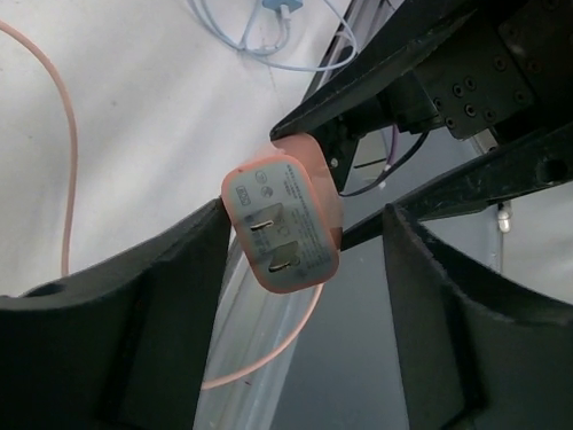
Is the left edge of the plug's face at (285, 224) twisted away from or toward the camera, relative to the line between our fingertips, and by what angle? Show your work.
Normal (right, down, forward): (-0.09, 0.31, -0.95)
Line between the fingertips: (1.00, 0.02, -0.09)
Result: 0°.
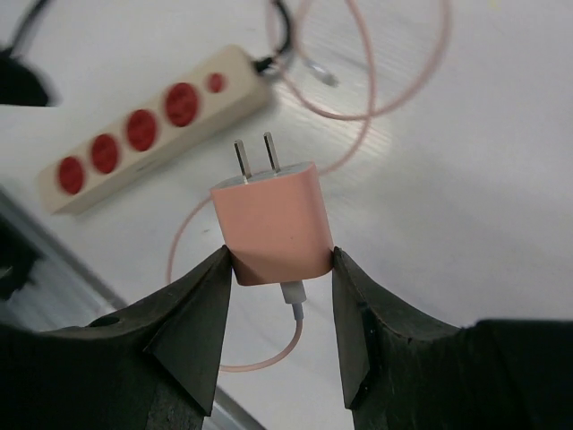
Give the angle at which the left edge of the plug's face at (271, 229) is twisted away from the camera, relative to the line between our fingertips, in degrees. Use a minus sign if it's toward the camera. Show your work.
Normal (right, down, forward): (-0.20, 0.27, -0.94)
Line between the fingertips: (1.00, 0.00, -0.03)
Result: 10
